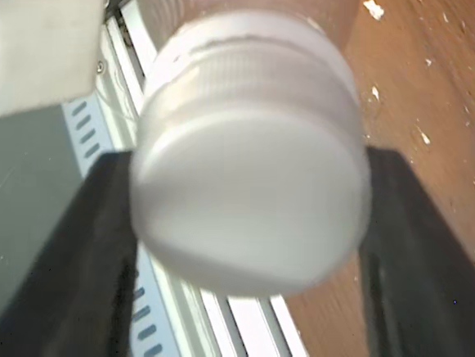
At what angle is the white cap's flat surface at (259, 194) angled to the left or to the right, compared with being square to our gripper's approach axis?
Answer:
1 deg left
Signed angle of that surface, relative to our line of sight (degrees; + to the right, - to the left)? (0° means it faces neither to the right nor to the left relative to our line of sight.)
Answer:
2
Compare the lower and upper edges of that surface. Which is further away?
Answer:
Lower
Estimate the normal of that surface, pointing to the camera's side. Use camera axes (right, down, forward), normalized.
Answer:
(-0.01, 0.64, -0.77)
